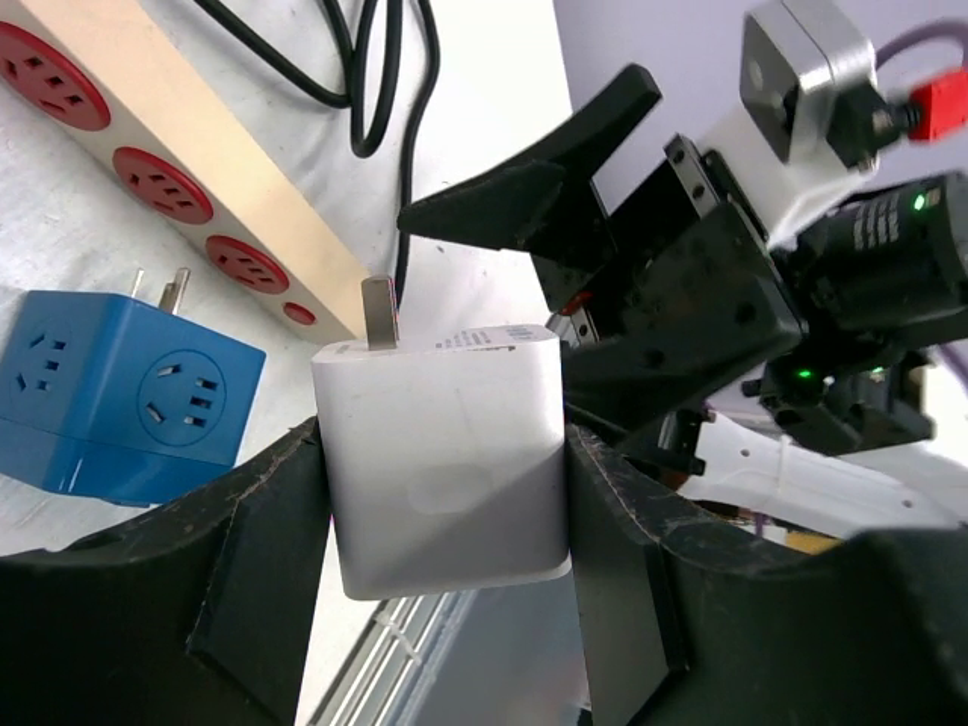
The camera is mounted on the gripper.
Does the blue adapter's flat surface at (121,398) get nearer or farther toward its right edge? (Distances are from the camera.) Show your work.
Normal (right, down, forward): x=0.87, y=0.09, z=-0.49
Result: Farther.

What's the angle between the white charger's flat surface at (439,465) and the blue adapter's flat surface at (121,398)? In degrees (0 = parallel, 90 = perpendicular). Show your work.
Normal (right, down, forward): x=0.11, y=0.14, z=-0.98
Other normal: x=0.87, y=0.09, z=-0.49
Result: 54°.

